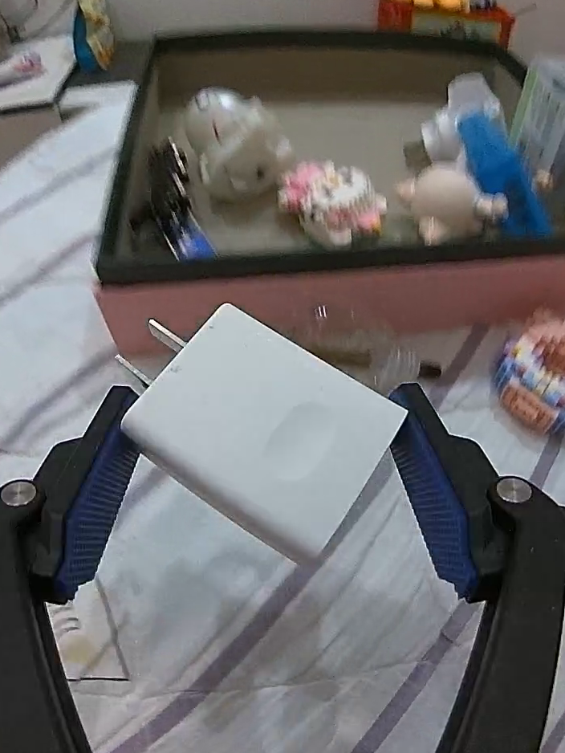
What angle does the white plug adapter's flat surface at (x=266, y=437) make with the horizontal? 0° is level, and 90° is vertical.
7 degrees

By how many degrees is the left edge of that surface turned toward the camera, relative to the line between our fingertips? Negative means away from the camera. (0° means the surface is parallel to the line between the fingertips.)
1

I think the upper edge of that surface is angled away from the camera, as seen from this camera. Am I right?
Yep

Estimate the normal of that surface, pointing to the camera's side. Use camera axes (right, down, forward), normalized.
x=0.07, y=-0.39, z=-0.92

